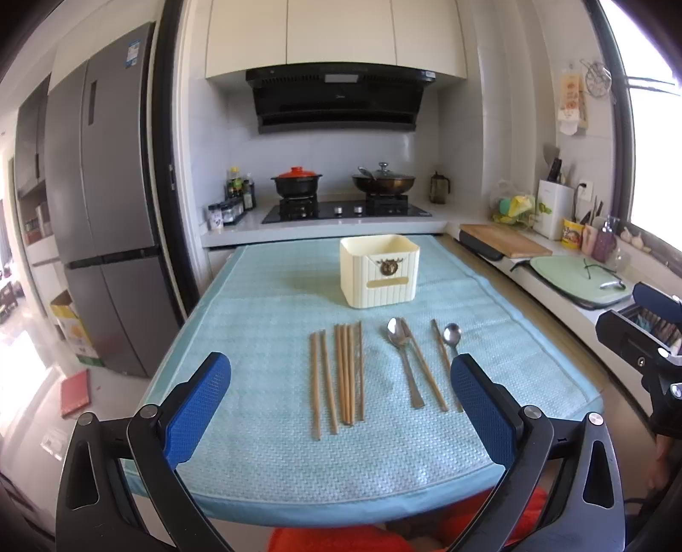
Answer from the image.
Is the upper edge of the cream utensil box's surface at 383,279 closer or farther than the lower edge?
closer

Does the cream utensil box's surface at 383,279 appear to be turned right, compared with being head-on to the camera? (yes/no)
yes

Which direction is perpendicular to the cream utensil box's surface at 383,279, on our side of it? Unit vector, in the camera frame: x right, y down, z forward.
x=0.21, y=0.43, z=-0.88

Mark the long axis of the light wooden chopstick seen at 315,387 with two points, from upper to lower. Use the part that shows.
313,333 and 317,440

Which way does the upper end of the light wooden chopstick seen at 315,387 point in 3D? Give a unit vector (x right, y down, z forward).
x=-0.10, y=-0.42, z=0.90

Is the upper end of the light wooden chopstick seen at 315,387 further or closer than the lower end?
further

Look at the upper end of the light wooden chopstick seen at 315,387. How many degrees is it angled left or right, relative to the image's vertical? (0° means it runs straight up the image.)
left by 2 degrees

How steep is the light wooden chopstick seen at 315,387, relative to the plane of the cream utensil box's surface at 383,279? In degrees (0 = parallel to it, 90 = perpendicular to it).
84 degrees

